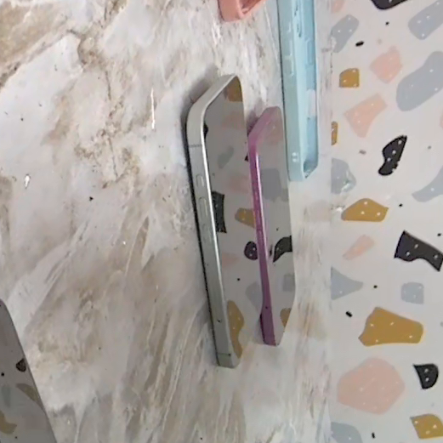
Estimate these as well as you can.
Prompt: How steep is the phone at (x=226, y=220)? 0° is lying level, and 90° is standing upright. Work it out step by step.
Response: Ends: upper (x=212, y=77); lower (x=241, y=367)
Axis, lower to upper (right, down, forward): [-0.09, -0.92, -0.39]
Up: [0.96, 0.00, -0.27]
Result: 1 degree

